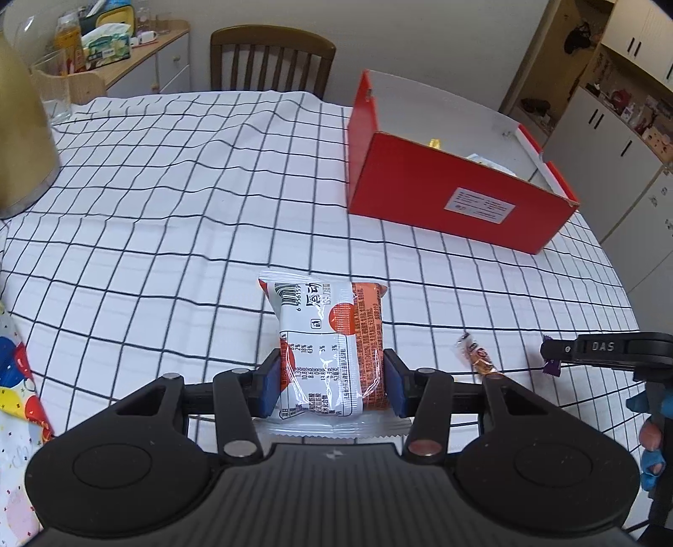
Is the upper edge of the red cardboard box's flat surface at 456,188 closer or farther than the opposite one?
Closer
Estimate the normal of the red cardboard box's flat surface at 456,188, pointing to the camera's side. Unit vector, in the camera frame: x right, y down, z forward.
x=-0.05, y=0.84, z=-0.54
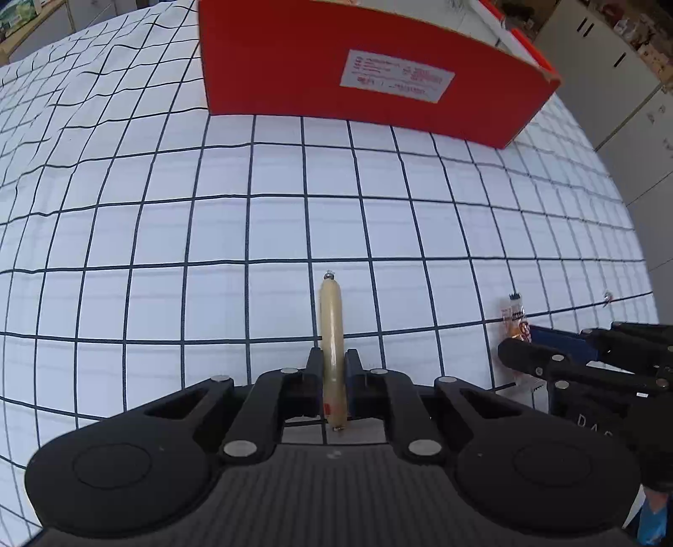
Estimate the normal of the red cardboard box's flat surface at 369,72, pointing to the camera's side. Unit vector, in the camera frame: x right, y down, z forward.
x=0.04, y=0.96, z=-0.28
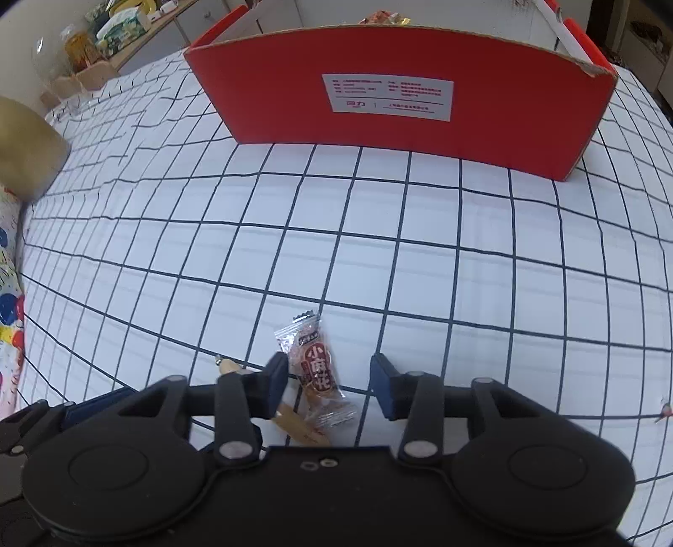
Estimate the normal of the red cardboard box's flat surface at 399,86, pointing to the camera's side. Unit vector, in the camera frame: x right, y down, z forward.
x=-0.24, y=0.93, z=-0.26
